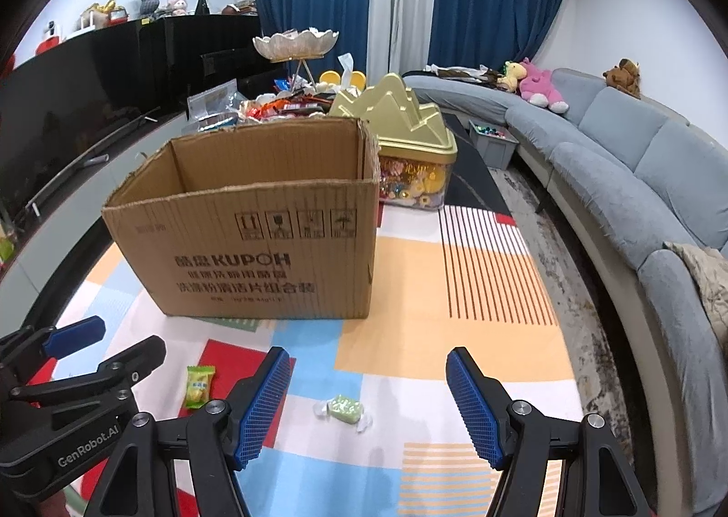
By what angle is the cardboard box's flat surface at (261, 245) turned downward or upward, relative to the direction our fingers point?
downward by 34°
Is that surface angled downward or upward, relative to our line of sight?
downward
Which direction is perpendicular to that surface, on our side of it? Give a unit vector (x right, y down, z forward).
x=0.05, y=0.71, z=-0.70
